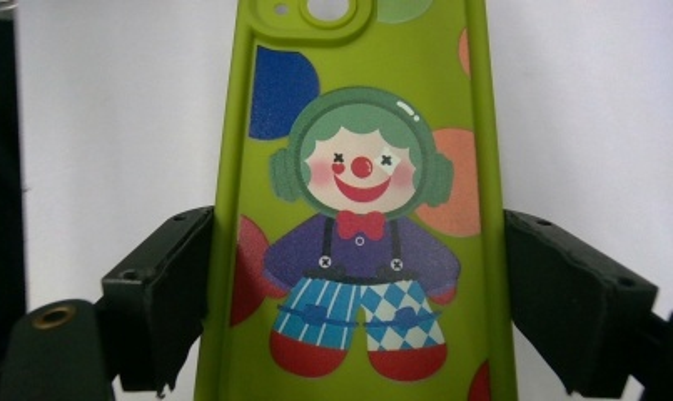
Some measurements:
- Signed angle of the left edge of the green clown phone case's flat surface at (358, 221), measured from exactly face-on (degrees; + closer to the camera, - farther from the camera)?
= 6
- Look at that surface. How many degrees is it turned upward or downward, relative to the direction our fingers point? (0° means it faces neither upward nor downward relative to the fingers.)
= up by 33°
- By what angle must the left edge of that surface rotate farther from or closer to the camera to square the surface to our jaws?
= 0°
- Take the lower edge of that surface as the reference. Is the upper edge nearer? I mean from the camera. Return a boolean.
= false
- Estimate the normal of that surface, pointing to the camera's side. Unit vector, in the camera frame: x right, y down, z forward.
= [0.05, -0.25, -0.97]
